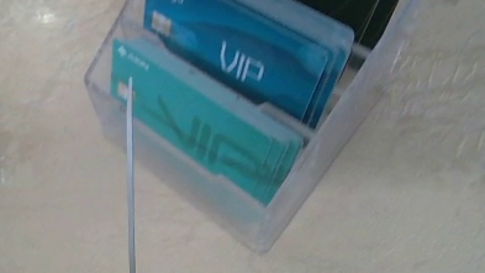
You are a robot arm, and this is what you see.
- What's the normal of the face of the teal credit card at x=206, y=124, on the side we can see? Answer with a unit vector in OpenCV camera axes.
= (-0.54, 0.42, -0.73)
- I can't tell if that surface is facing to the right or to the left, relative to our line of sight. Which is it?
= to the left
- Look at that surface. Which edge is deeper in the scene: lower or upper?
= the lower edge
